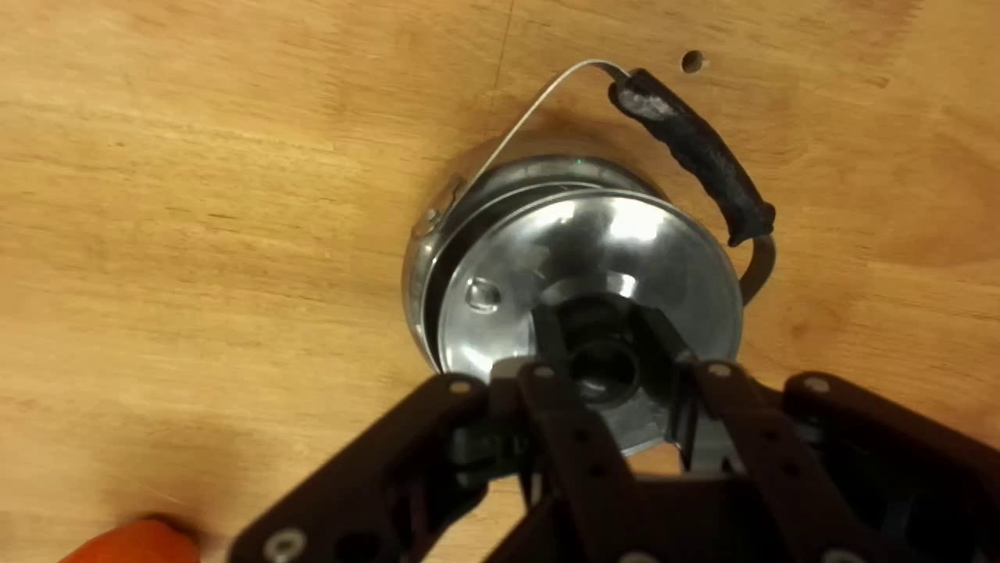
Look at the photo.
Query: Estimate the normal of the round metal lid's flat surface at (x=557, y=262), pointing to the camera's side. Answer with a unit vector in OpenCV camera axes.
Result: x=-0.02, y=0.26, z=-0.96
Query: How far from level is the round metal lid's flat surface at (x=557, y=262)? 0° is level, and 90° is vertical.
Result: 8°
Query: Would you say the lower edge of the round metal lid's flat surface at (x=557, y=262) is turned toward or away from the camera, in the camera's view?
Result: Away from the camera
